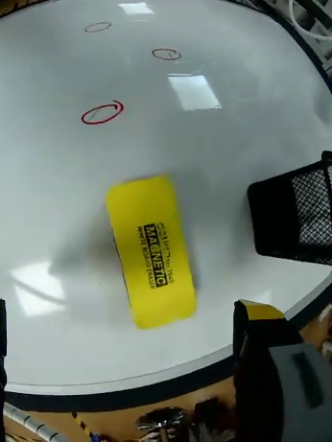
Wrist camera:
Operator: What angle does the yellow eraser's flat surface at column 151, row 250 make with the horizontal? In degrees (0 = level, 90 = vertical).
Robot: 2°.
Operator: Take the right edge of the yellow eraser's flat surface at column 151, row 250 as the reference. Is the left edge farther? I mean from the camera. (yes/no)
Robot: No.
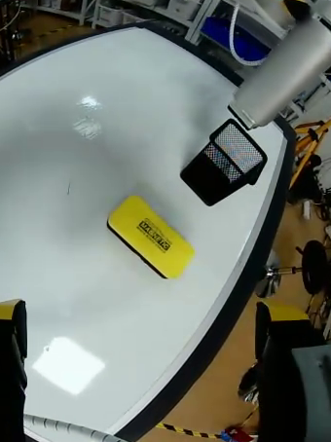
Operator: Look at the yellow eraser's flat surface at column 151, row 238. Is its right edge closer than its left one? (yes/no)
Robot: No.
